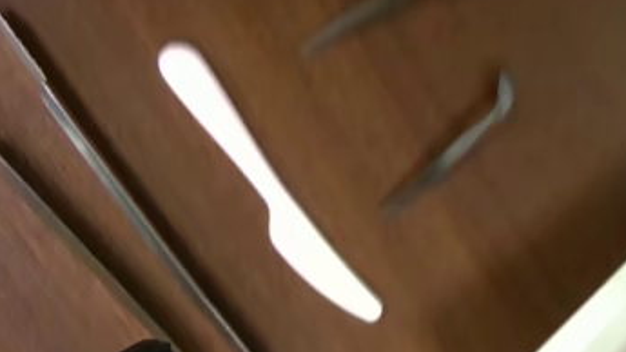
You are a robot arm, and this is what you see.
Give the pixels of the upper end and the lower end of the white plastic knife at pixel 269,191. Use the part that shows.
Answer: 167,44 and 366,328
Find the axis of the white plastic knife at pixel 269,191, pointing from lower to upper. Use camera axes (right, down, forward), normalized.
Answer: x=-0.56, y=-0.83, z=0.05
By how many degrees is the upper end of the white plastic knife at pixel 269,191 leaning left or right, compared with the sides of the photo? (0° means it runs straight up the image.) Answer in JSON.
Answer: {"direction": "left", "degrees": 35}
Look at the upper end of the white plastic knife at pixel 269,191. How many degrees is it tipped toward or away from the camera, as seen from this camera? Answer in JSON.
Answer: {"direction": "away", "degrees": 4}
